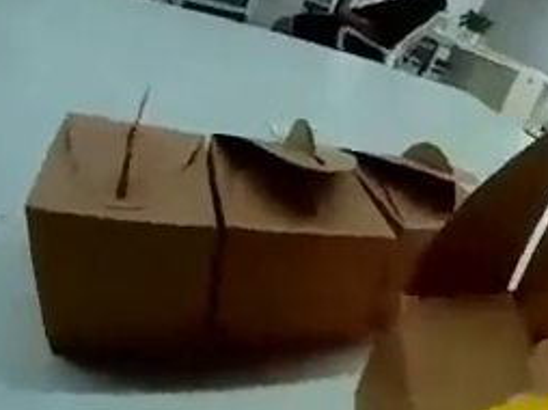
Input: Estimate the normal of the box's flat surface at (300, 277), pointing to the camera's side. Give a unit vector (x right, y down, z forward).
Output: (0.24, 0.53, -0.82)
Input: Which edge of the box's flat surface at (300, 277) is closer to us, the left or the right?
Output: the left edge
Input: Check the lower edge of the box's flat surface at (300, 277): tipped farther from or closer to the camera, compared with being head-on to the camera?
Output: farther from the camera
